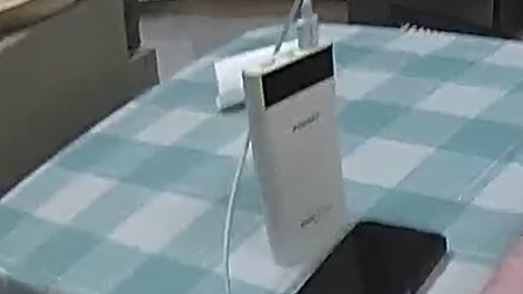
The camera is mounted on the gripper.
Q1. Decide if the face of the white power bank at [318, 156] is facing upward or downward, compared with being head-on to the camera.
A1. down

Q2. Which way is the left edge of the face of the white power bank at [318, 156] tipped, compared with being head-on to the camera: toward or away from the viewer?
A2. toward

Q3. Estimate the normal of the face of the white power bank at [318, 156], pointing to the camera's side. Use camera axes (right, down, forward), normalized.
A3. x=0.55, y=0.22, z=-0.80

